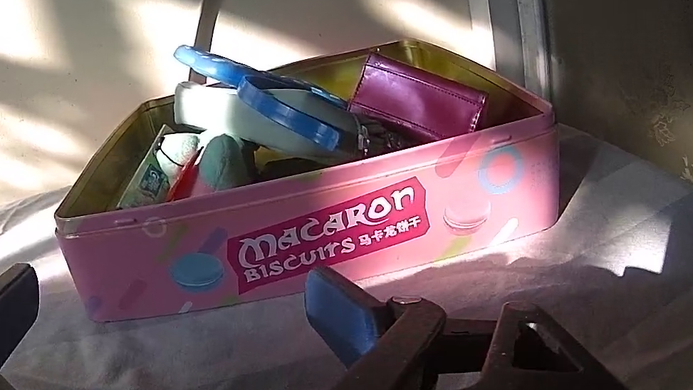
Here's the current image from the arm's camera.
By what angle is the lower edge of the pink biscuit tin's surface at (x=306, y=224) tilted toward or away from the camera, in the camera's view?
away by 27°
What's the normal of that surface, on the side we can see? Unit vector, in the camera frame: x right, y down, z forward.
[0.17, 0.40, -0.90]
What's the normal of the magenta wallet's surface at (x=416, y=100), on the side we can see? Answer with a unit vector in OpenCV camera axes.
[-0.31, -0.05, -0.95]
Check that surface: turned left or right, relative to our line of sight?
left
